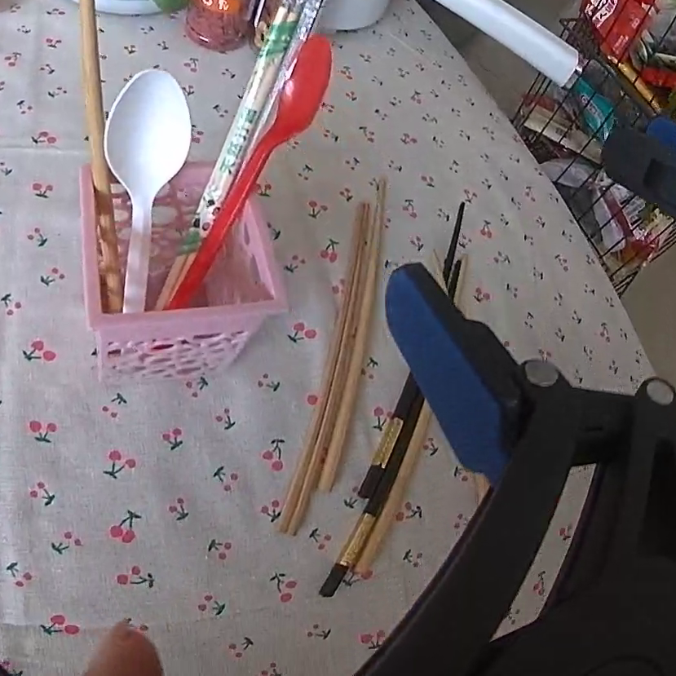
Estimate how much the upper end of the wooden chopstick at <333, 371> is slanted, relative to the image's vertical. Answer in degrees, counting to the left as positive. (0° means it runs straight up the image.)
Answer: -13
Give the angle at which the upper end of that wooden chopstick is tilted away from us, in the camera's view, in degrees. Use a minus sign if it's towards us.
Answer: 26
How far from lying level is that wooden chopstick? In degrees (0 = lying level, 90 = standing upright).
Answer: 1 degree
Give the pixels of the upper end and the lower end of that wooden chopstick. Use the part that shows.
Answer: <363, 203> and <287, 534>
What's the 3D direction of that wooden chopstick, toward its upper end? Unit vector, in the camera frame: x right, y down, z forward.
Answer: [0.16, -0.88, 0.45]
